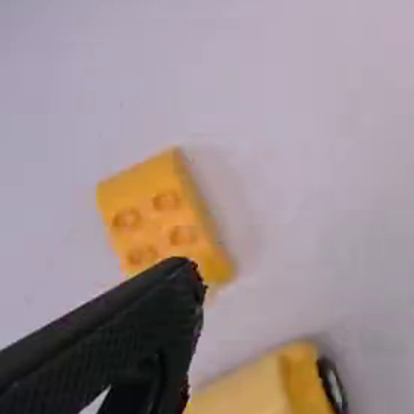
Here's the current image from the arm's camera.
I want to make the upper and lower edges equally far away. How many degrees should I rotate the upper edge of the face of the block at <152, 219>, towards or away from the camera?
Turn it towards the camera by 4 deg
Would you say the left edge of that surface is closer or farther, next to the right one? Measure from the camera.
Farther
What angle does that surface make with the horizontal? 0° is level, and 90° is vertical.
2 deg
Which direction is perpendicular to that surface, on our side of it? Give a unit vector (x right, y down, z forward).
[-0.23, -0.07, -0.97]
